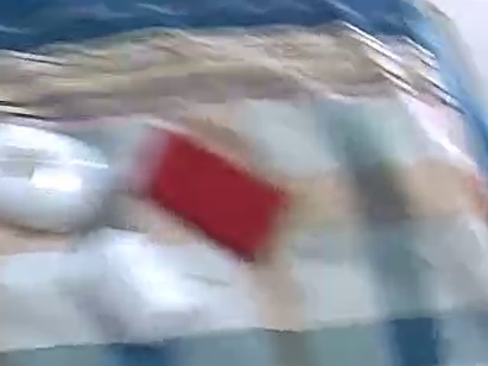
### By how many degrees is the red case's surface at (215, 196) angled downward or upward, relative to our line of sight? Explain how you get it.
Normal (right, down, forward): [0.20, -0.28, -0.94]
Result: 16° upward

